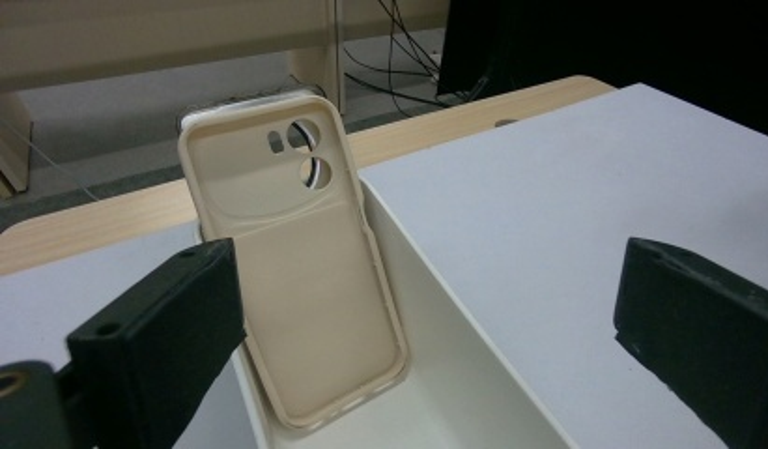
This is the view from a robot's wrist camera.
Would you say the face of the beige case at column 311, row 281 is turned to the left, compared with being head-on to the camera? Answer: No.
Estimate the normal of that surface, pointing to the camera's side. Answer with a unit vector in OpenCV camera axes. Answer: [0.37, 0.06, -0.93]
